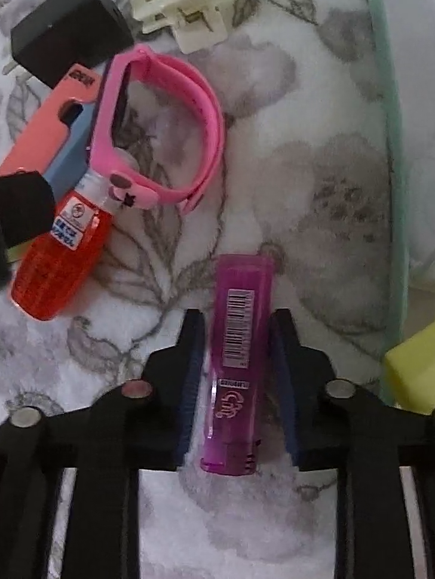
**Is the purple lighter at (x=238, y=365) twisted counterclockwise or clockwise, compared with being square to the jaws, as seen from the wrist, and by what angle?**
7 degrees clockwise

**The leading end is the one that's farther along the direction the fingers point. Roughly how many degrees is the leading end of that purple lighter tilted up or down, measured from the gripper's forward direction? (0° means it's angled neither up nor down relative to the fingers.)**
65 degrees up

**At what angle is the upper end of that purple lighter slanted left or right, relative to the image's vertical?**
6 degrees right

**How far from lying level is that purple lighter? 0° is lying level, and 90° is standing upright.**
1 degree

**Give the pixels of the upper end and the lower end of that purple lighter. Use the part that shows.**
(x=250, y=255) and (x=225, y=475)

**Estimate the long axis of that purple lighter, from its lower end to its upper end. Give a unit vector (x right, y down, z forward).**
x=0.11, y=-0.99, z=0.00

